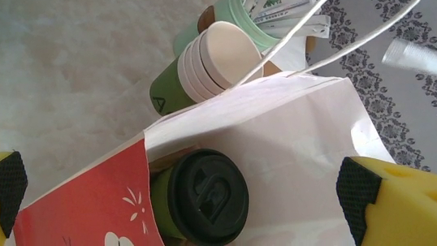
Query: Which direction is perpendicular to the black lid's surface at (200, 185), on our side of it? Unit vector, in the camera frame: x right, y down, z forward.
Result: (0.59, -0.31, -0.74)
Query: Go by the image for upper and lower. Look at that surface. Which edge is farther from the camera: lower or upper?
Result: the upper edge
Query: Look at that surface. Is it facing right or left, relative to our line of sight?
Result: right
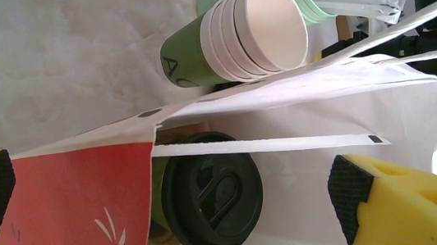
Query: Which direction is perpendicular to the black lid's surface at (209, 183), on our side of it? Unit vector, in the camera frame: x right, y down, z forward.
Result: (0.64, -0.12, -0.76)
